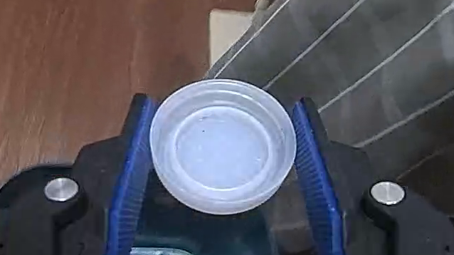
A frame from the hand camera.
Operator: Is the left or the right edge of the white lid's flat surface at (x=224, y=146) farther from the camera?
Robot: right
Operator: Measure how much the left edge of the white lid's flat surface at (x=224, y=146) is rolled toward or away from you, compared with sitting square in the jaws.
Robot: toward by 7 degrees
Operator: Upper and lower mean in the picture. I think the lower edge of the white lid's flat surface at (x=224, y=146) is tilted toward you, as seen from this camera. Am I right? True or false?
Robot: true
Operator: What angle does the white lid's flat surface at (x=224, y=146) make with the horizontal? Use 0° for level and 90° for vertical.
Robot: 3 degrees
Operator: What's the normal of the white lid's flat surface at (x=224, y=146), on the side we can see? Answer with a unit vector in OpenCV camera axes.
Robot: (0.14, -0.49, -0.86)
